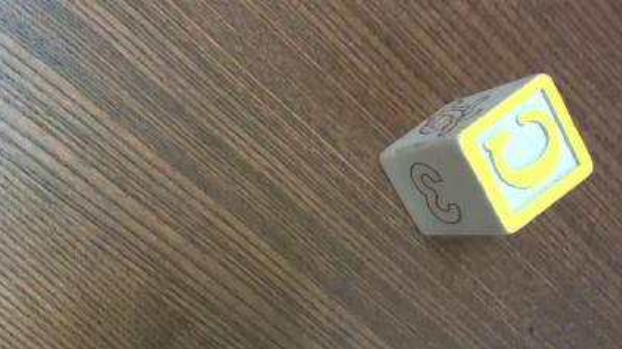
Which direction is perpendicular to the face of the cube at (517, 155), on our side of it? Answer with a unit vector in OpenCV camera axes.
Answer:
[0.45, -0.13, -0.89]
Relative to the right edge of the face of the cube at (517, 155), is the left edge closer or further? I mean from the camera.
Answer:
closer
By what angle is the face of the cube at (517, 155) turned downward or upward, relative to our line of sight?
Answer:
10° up
